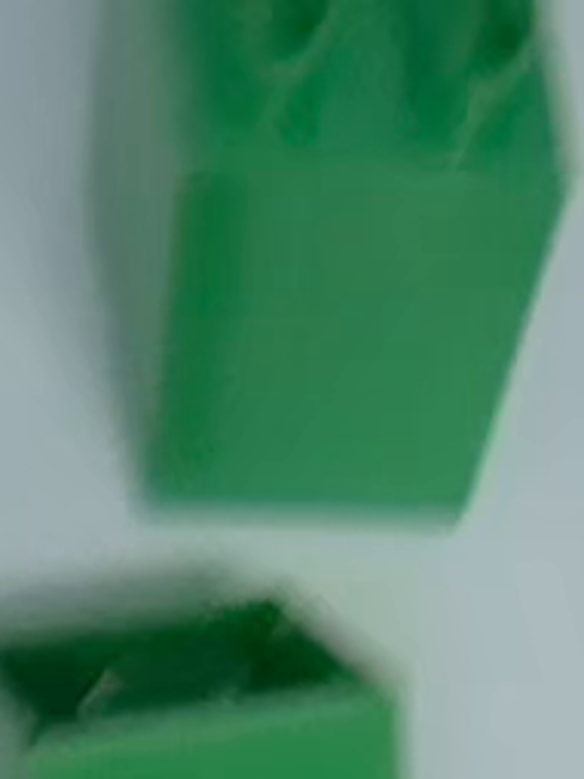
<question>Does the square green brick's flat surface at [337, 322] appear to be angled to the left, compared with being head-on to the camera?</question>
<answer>no</answer>
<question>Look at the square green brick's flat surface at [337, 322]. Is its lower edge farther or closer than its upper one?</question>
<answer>farther</answer>
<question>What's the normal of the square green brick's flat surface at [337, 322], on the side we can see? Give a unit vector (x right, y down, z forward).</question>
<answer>(0.11, 0.78, -0.62)</answer>
